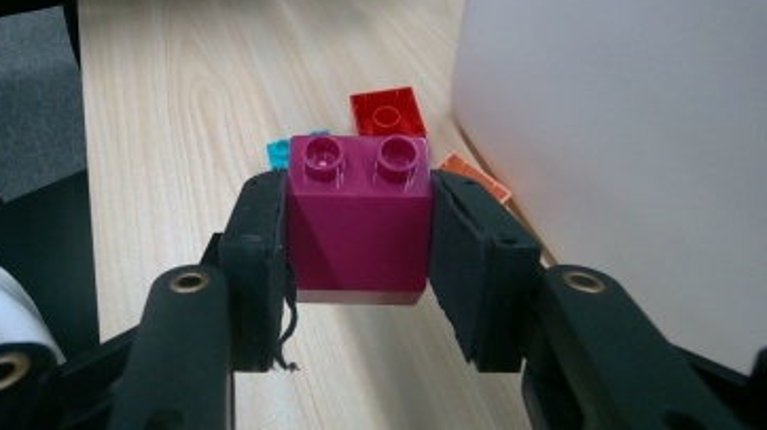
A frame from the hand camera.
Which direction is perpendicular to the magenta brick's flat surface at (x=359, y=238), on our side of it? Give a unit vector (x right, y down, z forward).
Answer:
[0.08, 0.36, -0.93]
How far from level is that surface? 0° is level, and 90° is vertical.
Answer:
50°.
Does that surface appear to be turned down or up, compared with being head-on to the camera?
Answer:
Down.
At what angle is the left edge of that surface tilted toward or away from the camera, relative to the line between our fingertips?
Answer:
4° away.
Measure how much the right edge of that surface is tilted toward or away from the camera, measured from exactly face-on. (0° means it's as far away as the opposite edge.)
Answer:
2° away.
